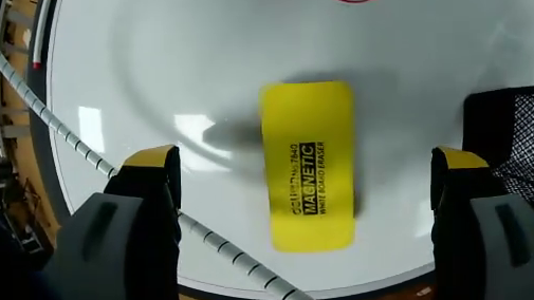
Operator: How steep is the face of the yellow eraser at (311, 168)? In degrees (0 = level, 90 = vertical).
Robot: 1 degree
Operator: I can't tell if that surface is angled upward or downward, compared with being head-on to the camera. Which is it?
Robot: down
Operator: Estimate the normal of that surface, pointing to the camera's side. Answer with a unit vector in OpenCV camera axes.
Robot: (-0.16, 0.26, -0.95)
